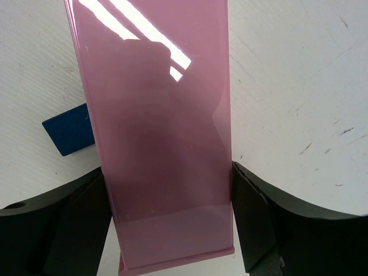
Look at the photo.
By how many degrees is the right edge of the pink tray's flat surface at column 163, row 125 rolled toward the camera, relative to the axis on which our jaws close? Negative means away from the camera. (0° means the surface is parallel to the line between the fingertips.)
-10

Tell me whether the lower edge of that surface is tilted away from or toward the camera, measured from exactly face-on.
Away from the camera.

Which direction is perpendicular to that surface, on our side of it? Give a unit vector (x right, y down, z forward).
[0.17, 0.27, -0.95]

